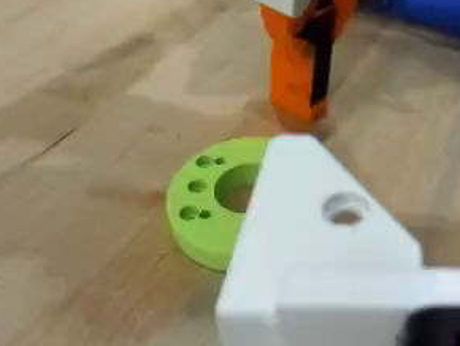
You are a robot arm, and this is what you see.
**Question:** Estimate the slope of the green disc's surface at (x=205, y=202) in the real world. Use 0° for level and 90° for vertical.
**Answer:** 2°.

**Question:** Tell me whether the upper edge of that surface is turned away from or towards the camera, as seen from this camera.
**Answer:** Away.

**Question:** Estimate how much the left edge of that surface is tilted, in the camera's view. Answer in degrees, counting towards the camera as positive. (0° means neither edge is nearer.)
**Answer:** -8

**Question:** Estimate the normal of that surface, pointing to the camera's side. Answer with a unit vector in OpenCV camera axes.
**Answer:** (-0.08, -0.67, -0.74)

